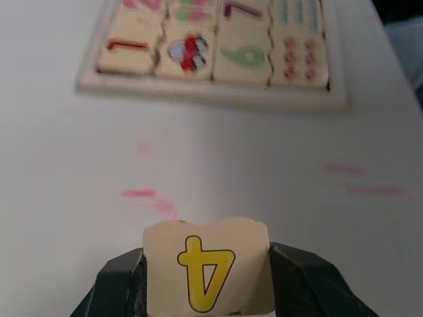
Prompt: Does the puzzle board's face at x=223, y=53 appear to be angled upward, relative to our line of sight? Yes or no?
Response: yes

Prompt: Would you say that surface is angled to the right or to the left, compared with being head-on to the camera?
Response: right

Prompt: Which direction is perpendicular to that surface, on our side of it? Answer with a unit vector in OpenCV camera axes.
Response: [0.11, -0.57, -0.82]

